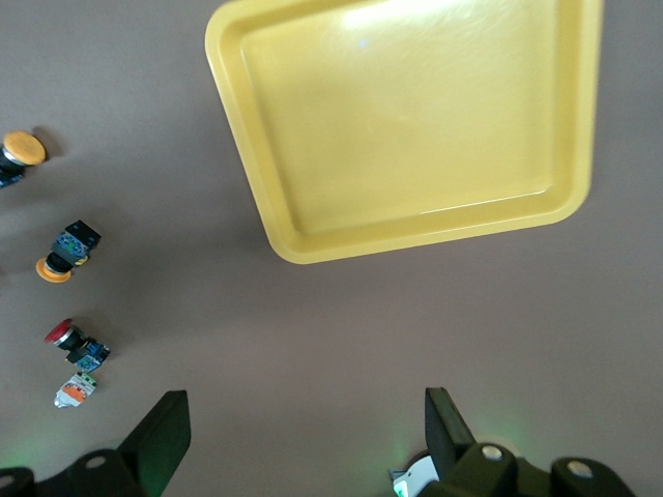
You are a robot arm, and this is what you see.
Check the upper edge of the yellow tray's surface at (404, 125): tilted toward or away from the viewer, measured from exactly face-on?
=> toward
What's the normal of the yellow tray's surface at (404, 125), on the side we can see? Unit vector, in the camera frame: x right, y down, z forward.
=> x=-0.09, y=0.47, z=-0.88
